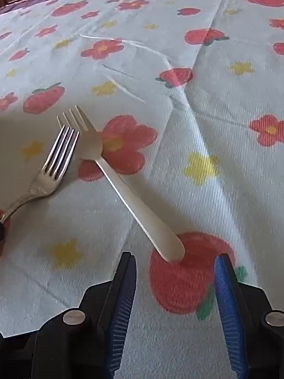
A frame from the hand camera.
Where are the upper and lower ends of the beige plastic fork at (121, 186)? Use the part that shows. (67, 109) and (178, 261)
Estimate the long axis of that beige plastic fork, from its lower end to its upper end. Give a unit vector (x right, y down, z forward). [-0.51, -0.64, 0.57]
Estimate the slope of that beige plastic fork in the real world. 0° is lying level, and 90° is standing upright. 2°.
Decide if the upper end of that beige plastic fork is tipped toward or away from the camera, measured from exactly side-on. Away.
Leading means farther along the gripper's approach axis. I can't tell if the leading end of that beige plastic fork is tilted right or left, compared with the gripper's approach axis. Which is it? Left.
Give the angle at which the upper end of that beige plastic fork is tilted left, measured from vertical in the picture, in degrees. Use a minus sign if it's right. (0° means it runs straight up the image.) 36
